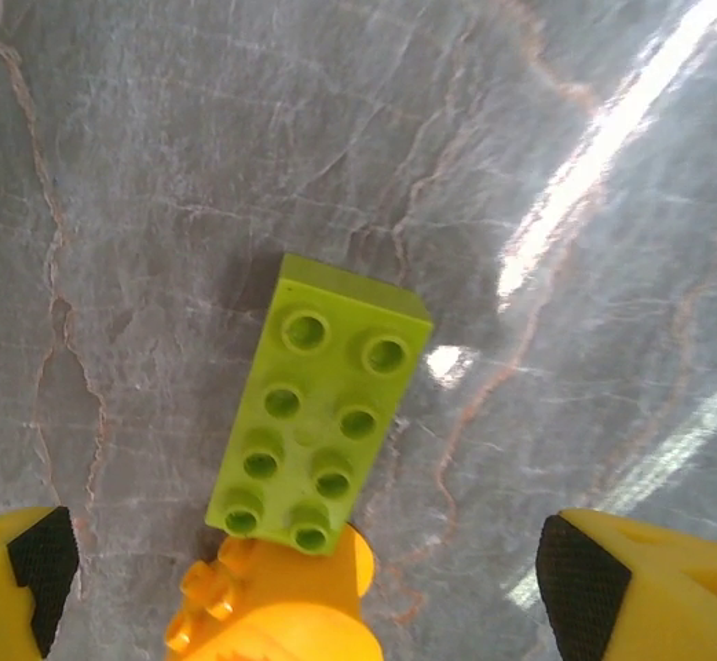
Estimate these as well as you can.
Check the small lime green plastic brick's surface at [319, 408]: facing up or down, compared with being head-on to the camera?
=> down
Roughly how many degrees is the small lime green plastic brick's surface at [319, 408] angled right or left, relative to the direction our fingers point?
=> left by 2°
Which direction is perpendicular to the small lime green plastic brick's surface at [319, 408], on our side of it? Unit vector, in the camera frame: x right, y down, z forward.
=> (0.05, 0.38, -0.92)
